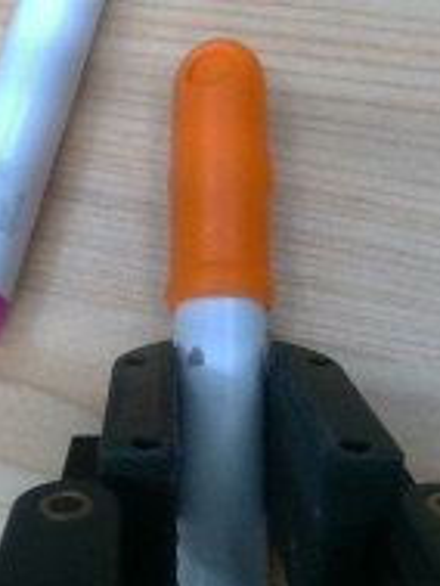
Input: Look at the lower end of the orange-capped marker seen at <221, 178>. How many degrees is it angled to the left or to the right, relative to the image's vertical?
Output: Left by 2°
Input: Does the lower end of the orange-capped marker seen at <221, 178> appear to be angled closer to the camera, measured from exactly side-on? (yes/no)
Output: Yes
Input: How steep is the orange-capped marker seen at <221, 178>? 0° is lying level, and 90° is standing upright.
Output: 1°
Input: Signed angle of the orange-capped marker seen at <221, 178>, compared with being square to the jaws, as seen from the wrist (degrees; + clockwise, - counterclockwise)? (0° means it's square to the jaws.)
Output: 3
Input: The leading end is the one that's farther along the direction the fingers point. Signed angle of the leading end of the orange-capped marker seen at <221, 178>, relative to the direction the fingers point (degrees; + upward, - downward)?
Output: 61
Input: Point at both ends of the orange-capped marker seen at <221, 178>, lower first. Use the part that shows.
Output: <217, 305> and <225, 38>
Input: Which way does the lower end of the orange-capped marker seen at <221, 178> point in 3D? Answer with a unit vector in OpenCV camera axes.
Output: x=-0.02, y=0.95, z=-0.30
